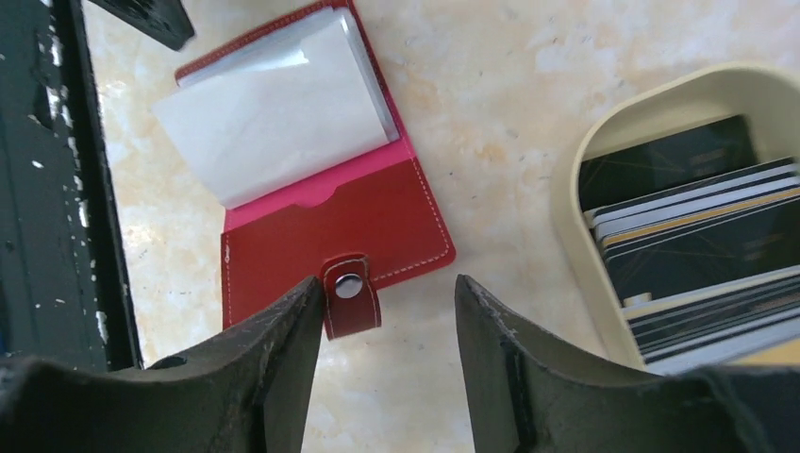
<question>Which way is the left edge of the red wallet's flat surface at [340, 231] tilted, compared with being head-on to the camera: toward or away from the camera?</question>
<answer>Away from the camera.</answer>
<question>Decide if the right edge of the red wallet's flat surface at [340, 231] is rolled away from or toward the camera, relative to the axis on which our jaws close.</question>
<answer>Toward the camera.</answer>
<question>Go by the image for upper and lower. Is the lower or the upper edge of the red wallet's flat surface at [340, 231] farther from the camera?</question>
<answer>The upper edge.</answer>
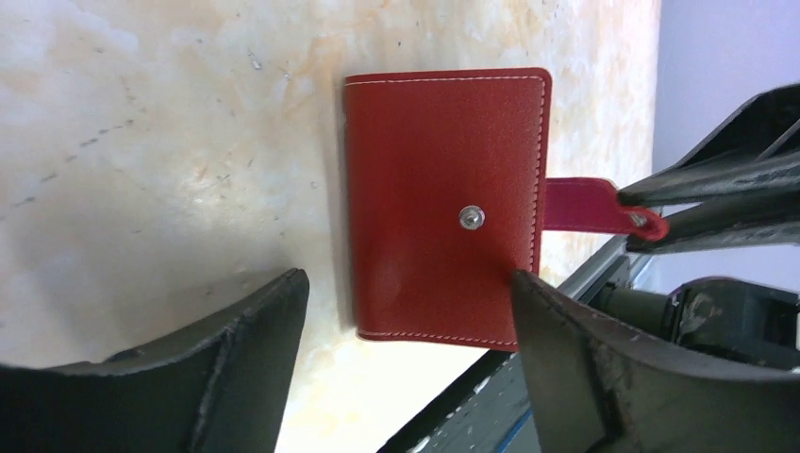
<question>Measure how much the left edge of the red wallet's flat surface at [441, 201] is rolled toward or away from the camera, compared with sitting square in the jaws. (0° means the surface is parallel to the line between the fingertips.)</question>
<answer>14° away from the camera.</answer>
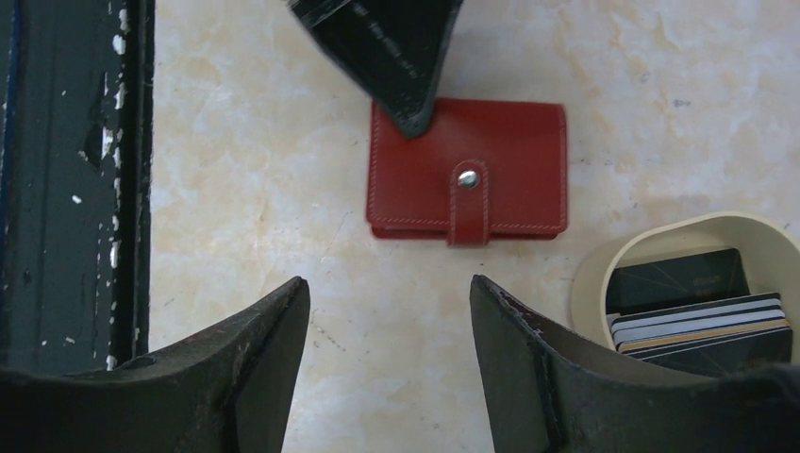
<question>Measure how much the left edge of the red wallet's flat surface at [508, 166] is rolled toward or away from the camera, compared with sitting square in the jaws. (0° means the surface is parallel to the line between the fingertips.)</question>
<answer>1° away from the camera.</answer>
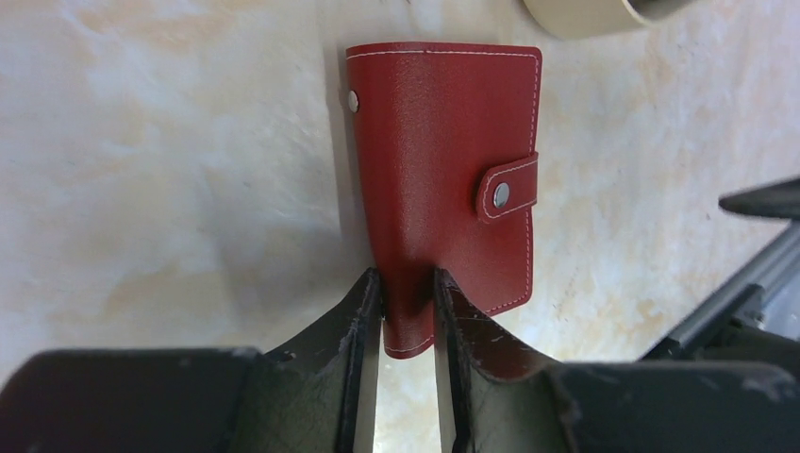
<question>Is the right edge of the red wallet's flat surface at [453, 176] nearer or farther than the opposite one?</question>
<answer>Farther.</answer>
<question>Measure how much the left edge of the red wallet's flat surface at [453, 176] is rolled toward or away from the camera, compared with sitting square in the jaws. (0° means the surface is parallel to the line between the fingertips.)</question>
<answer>33° toward the camera.</answer>
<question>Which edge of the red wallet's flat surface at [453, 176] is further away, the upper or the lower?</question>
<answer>The lower edge.</answer>
